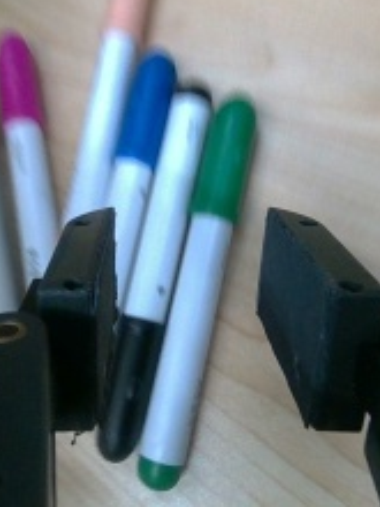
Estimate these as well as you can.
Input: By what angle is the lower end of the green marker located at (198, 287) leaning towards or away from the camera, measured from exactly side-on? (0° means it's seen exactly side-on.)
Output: towards by 3 degrees
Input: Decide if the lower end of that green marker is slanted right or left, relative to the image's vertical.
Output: left
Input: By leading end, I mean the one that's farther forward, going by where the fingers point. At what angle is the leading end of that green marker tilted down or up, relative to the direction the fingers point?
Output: up by 64 degrees
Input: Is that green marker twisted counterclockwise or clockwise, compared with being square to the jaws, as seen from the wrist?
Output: clockwise
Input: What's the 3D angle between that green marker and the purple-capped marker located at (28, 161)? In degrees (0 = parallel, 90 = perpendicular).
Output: 25 degrees
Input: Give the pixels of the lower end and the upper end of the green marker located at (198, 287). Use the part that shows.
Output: (154, 489) and (238, 97)
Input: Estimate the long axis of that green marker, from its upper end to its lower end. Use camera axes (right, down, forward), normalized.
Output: x=-0.21, y=0.97, z=-0.11
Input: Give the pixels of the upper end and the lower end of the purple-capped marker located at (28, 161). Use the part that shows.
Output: (12, 31) and (44, 282)
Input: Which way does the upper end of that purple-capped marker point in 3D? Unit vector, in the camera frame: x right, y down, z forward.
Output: x=-0.20, y=-0.96, z=0.21
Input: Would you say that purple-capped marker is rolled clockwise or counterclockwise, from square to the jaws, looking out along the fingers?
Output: counterclockwise
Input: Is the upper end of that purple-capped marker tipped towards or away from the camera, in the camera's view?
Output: away
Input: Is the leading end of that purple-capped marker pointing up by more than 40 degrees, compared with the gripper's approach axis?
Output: yes
